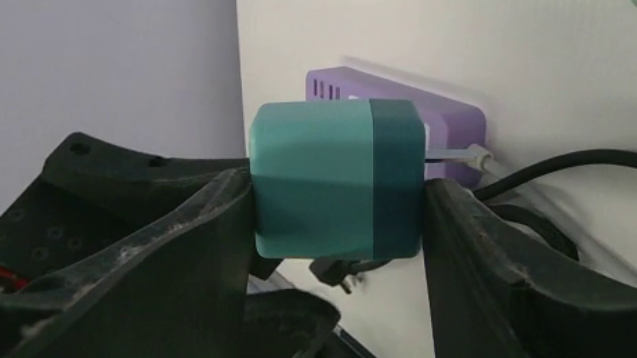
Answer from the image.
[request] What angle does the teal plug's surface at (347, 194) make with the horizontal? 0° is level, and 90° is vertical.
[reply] 54°.
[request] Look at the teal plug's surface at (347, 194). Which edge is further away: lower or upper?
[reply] Lower.
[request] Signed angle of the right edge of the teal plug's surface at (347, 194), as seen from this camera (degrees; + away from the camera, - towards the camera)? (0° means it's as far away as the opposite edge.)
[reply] -3
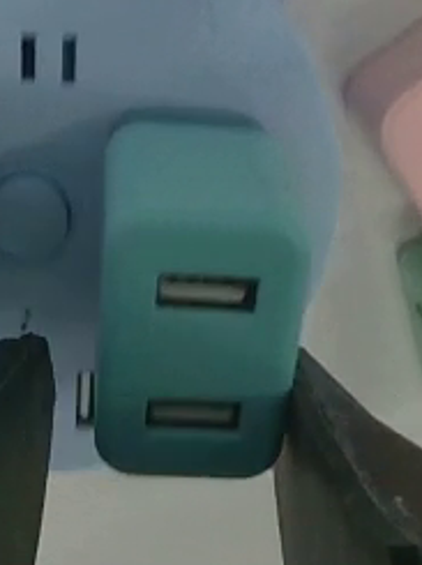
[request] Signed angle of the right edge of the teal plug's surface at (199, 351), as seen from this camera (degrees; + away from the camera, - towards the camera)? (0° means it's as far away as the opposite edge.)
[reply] 5
